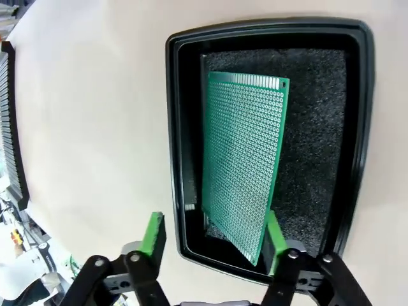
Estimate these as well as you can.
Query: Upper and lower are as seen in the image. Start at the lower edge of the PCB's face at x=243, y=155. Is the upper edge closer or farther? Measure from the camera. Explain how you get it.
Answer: Normal (right, down, forward): [-0.79, 0.13, -0.60]
Result: closer
